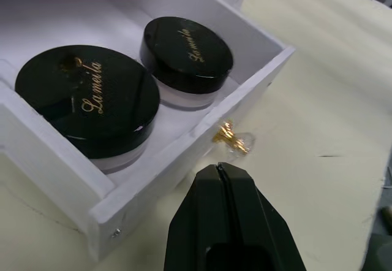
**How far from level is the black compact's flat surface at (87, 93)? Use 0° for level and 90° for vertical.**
10°

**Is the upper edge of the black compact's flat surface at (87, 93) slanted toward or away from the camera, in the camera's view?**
away

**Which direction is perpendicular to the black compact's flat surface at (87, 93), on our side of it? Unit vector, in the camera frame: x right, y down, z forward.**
[0.37, -0.50, -0.79]

